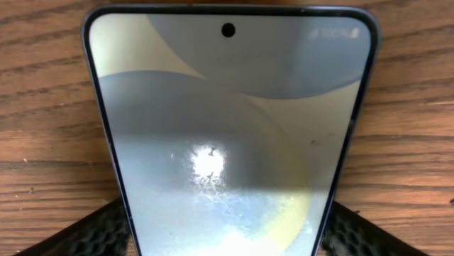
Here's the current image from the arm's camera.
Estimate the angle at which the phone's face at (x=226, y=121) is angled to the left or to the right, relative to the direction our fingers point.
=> To the left by 1 degree
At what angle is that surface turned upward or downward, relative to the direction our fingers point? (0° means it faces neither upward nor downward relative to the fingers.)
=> 0 degrees
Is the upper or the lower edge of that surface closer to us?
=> The upper edge
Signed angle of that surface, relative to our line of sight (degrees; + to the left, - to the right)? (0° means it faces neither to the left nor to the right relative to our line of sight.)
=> 2
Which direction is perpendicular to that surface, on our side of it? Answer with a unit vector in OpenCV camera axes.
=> x=-0.03, y=0.44, z=-0.90
